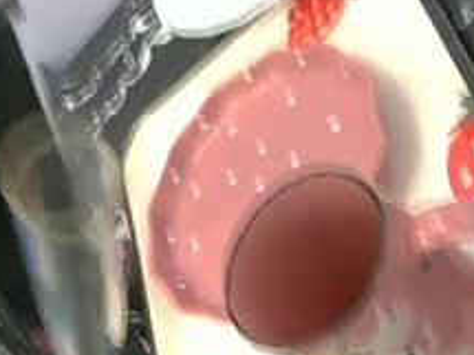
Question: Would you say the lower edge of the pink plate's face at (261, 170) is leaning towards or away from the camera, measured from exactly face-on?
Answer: Towards.

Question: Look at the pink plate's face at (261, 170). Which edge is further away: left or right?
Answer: Left.

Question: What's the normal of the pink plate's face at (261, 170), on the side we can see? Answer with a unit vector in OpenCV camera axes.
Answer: x=-0.66, y=-0.38, z=-0.65

